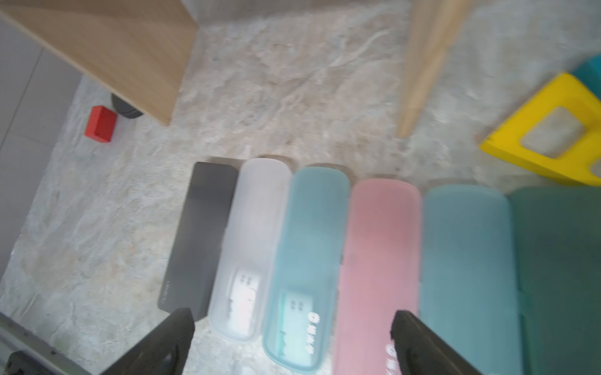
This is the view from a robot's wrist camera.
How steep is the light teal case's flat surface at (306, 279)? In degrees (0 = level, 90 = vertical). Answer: 4°
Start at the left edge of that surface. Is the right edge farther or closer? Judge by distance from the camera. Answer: closer
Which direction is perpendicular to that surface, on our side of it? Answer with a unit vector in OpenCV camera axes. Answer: x=-0.20, y=-0.29, z=-0.94
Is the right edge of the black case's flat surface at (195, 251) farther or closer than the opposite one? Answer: closer
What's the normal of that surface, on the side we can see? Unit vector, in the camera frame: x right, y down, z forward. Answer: x=-0.22, y=-0.25, z=-0.94
